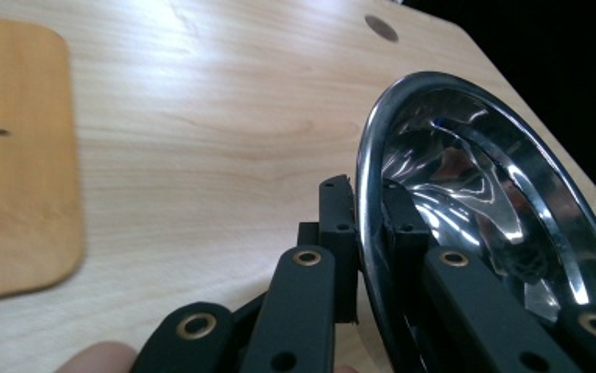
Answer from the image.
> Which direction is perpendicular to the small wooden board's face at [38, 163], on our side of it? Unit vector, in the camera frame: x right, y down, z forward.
(0.41, -0.55, -0.73)
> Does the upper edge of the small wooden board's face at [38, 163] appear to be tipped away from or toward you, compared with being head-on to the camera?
Away
